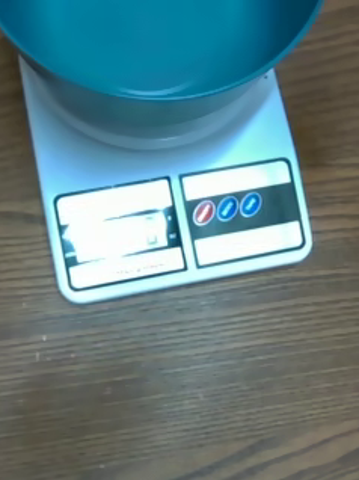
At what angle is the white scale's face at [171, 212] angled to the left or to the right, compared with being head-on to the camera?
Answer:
7 deg to the right
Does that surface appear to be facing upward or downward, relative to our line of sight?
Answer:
Upward
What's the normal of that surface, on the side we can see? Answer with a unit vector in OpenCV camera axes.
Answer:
(0.14, -0.12, -0.98)
